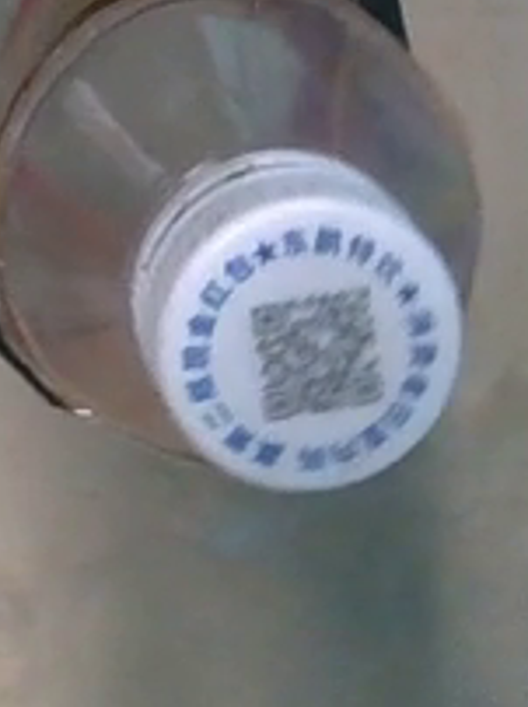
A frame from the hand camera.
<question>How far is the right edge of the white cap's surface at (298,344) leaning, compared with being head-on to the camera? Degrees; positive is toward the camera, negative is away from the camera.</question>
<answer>-12</answer>
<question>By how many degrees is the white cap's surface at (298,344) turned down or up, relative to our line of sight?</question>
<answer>20° down</answer>
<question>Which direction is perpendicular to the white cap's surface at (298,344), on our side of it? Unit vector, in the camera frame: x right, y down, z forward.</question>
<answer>x=0.18, y=0.35, z=-0.92</answer>
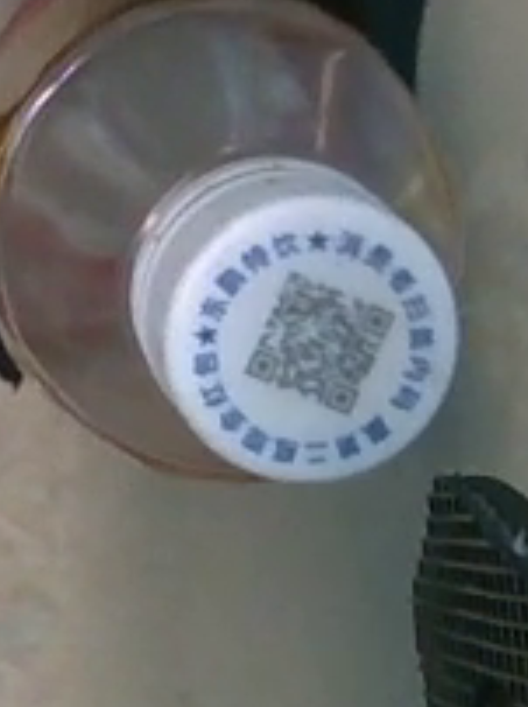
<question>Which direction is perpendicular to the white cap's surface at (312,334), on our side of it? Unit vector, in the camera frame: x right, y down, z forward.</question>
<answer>x=0.21, y=0.30, z=-0.93</answer>
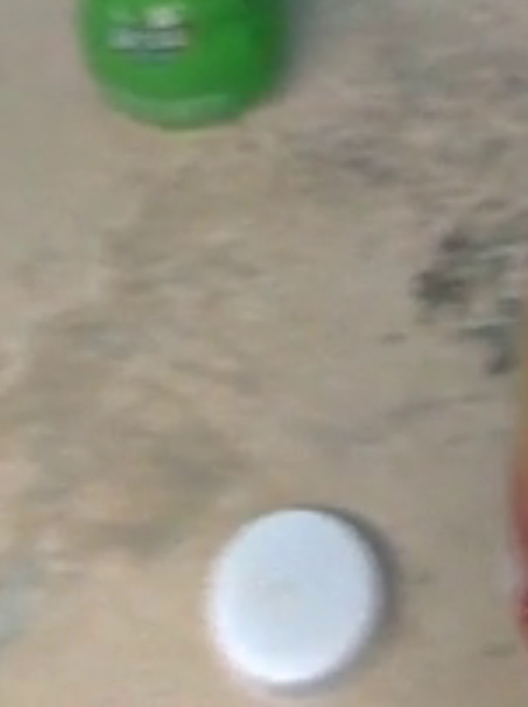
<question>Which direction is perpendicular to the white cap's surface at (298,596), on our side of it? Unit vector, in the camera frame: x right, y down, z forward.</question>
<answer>x=-0.13, y=-0.51, z=-0.85</answer>
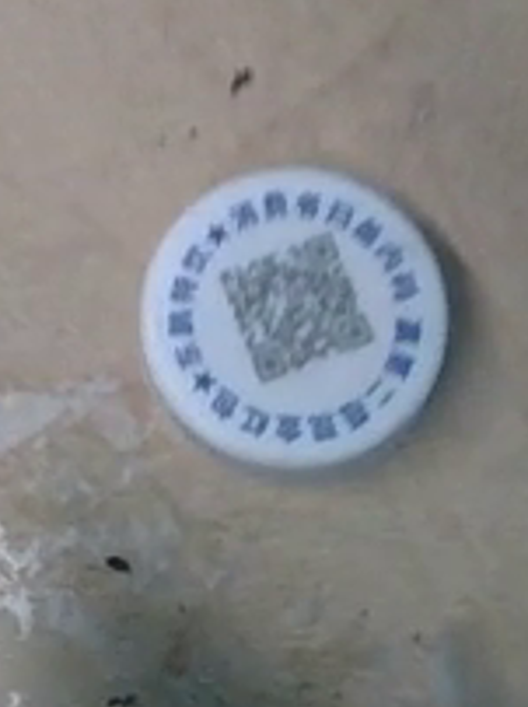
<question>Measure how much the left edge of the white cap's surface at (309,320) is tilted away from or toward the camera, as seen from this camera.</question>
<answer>4° toward</answer>
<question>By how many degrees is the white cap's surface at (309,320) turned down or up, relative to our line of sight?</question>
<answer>11° up</answer>
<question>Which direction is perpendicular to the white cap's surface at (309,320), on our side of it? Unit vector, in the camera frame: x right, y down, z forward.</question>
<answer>x=0.04, y=-0.17, z=-0.98</answer>
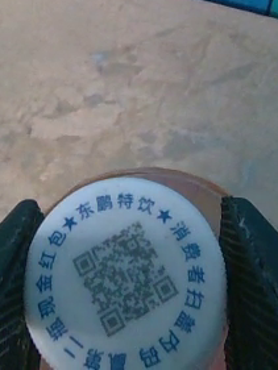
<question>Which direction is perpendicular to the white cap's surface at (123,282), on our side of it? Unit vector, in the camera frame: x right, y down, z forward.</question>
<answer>x=-0.02, y=-0.27, z=-0.96</answer>
